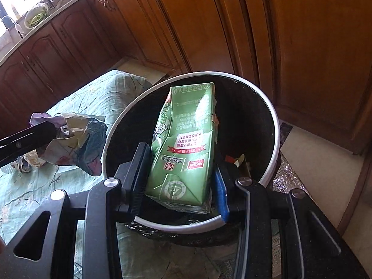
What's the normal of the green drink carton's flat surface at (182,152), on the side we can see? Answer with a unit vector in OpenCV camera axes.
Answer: [-0.35, -0.52, -0.78]
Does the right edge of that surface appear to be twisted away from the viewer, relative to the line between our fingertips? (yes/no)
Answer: no
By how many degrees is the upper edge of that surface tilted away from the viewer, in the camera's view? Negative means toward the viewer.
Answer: 30
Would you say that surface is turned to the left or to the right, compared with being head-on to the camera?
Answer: to the left
